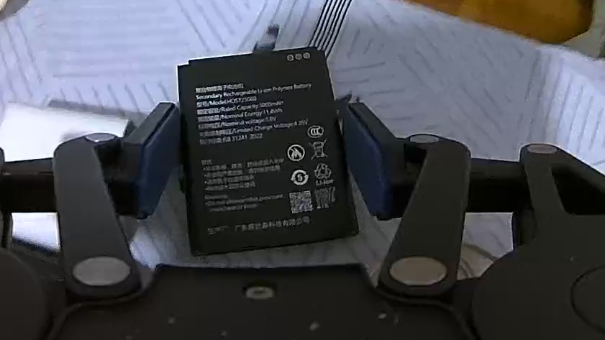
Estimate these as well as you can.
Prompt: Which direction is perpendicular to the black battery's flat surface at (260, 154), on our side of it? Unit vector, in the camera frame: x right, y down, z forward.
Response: x=0.09, y=-0.19, z=-0.98

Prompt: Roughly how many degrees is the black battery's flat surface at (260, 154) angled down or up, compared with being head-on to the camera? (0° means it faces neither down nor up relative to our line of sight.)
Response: 12 deg up

